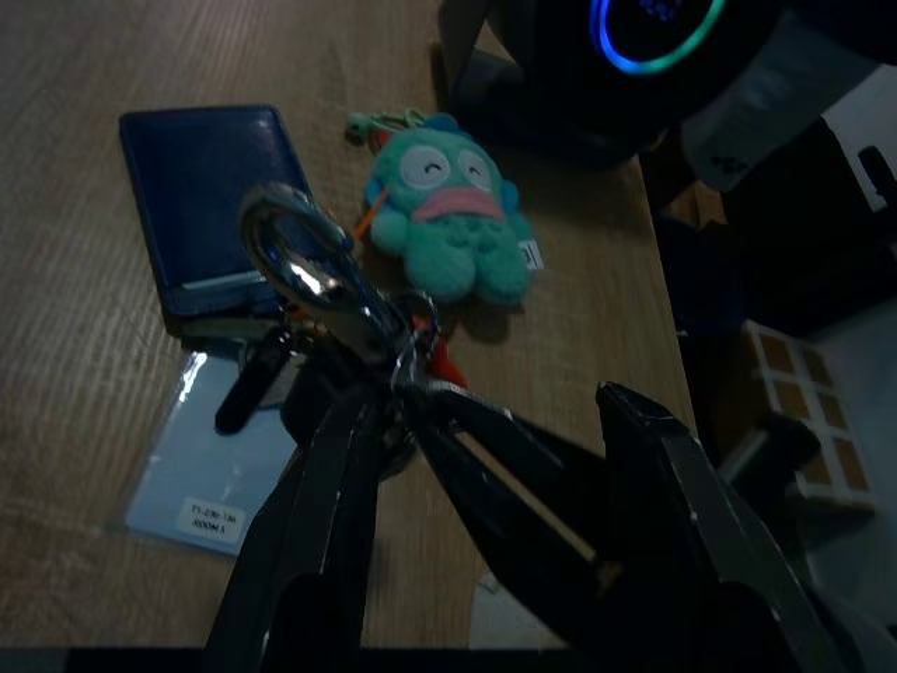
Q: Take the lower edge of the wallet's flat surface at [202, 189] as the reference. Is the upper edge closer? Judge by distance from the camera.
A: No
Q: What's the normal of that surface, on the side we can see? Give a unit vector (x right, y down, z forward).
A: (0.36, -0.44, -0.82)
